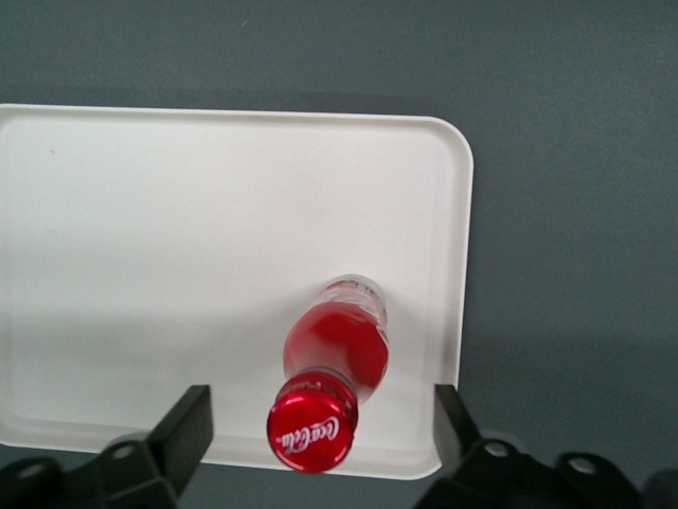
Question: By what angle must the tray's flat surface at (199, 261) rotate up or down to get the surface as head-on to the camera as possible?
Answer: turn it 6° up

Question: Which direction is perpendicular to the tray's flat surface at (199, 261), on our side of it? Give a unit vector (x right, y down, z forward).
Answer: x=-0.06, y=0.08, z=-1.00

